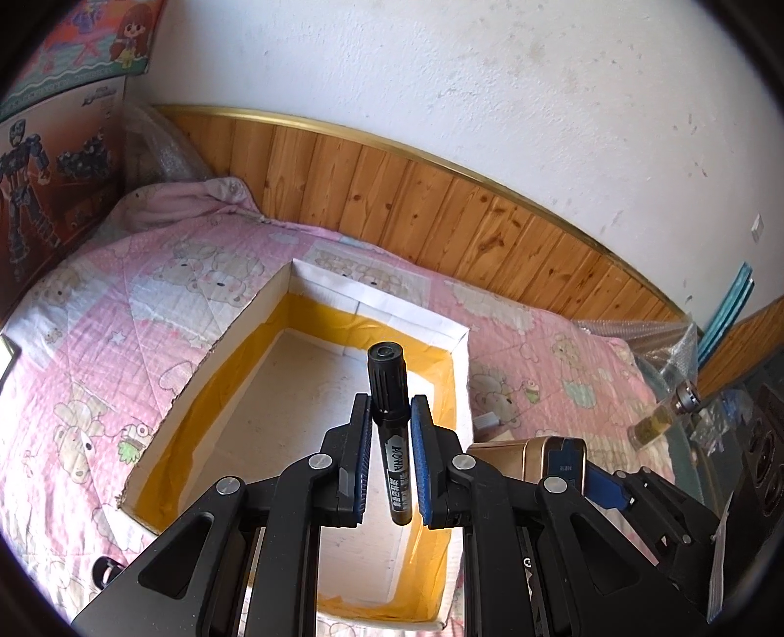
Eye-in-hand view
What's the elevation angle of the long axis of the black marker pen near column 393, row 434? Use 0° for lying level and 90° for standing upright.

60°

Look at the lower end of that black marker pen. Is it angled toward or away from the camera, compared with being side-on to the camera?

away

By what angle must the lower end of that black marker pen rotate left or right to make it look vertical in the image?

turn it 6° left

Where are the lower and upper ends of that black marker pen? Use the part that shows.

column 404, row 525 and column 383, row 341

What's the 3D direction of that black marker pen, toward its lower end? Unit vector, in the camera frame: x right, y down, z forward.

[0.08, 0.91, 0.40]

